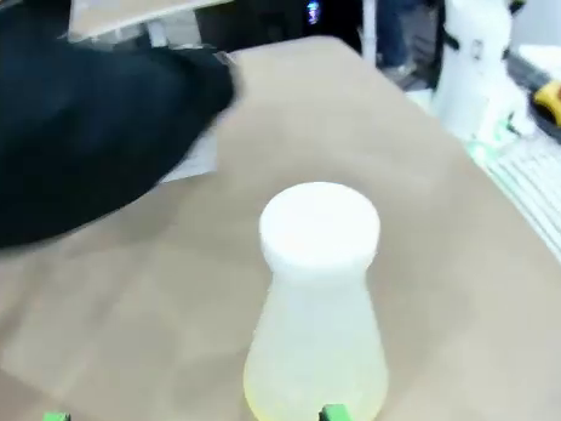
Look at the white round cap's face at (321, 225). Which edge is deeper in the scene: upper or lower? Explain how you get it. Normal (right, down, forward): x=-0.05, y=-0.71, z=-0.70
Result: The upper edge
